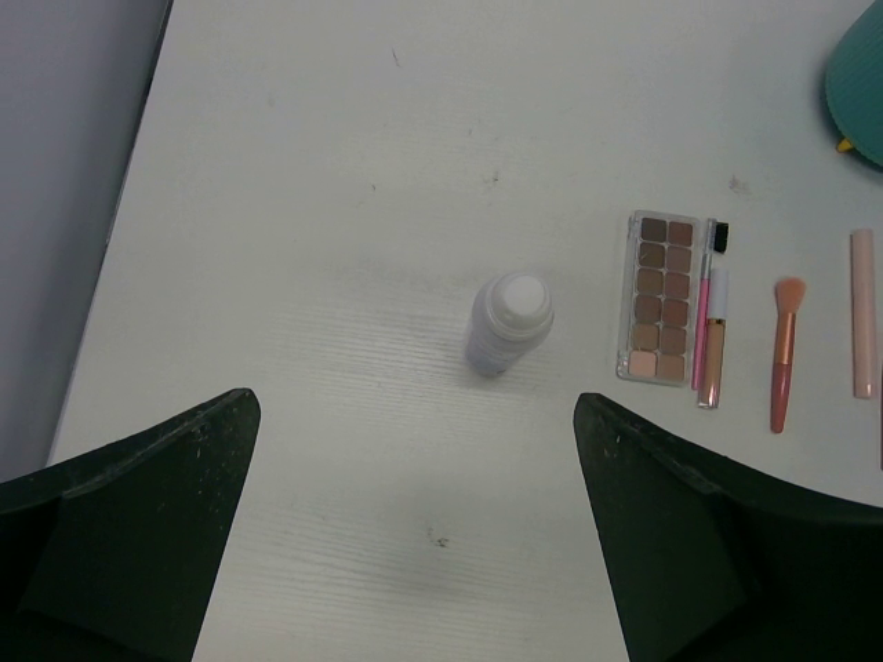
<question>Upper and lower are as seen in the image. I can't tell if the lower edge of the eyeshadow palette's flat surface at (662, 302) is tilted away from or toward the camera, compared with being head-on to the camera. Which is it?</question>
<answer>Toward</answer>
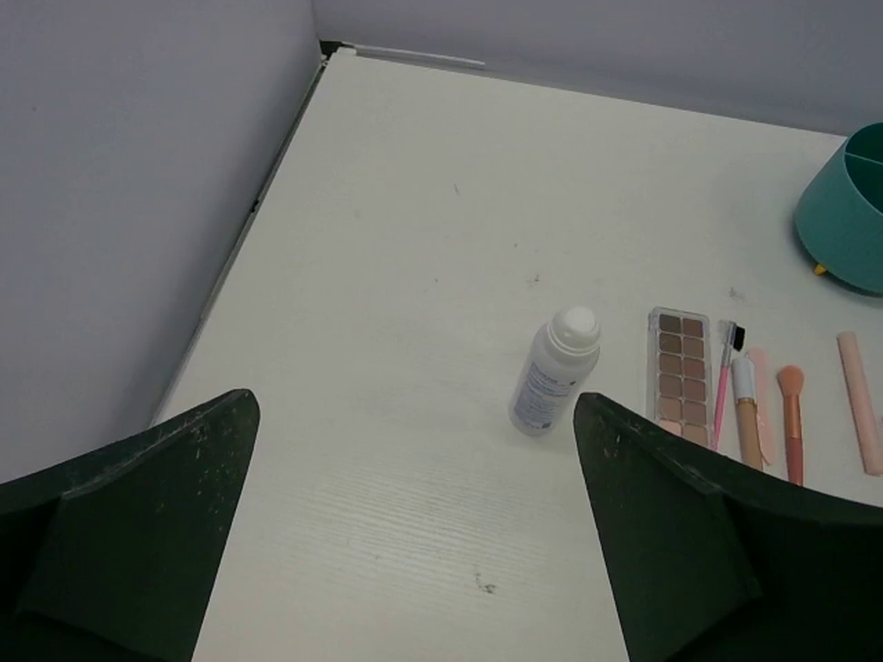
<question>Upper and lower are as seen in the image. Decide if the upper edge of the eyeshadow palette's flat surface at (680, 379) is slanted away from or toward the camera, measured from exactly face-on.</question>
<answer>Away</answer>
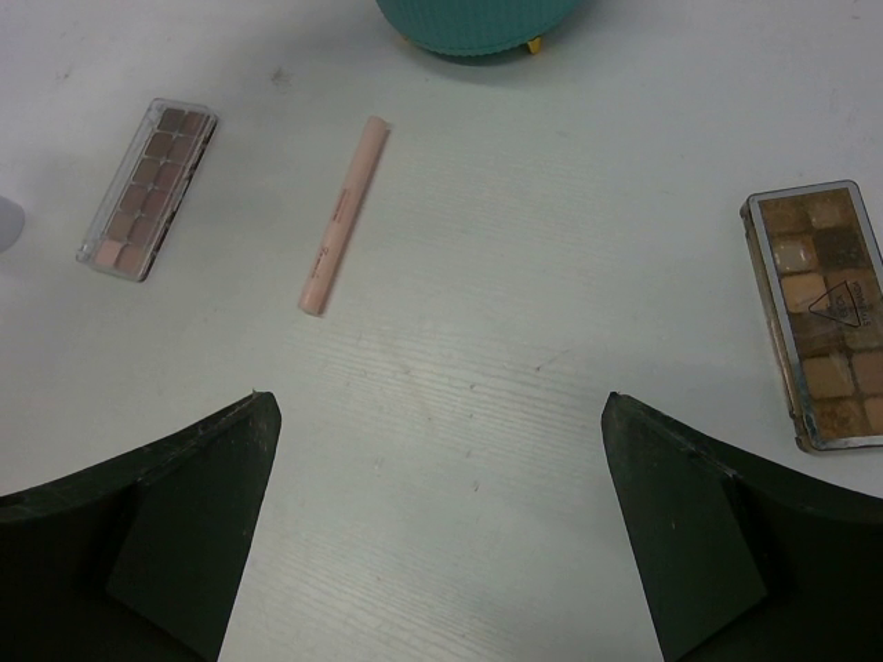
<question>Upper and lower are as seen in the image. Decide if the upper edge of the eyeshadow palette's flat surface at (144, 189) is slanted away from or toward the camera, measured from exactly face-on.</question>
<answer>Away</answer>
